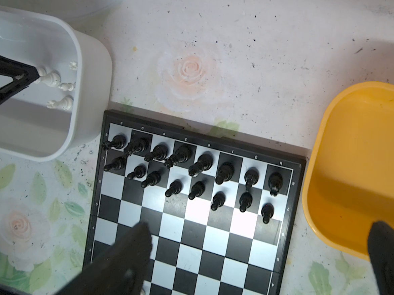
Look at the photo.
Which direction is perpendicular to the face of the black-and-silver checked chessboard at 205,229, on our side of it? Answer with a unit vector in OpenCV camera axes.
x=-0.39, y=0.21, z=-0.90
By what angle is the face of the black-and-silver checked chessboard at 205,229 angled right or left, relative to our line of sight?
Left by 22 deg.
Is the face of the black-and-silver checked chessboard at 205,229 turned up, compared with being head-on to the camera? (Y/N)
N
